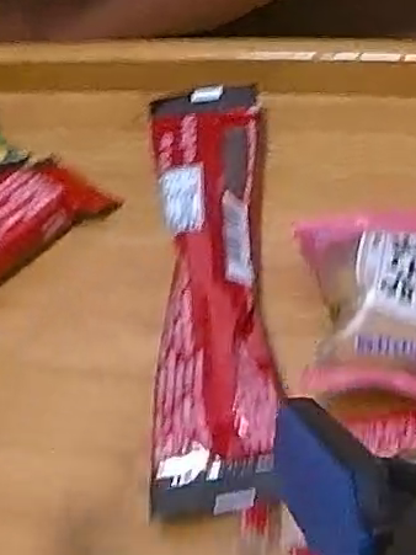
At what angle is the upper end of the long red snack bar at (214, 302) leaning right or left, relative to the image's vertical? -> 2 degrees left
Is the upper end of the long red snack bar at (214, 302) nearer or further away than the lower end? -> further away
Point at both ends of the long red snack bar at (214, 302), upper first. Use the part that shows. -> (206, 86) and (218, 516)
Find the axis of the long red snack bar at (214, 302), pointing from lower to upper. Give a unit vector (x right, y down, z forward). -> [-0.02, -0.75, 0.66]
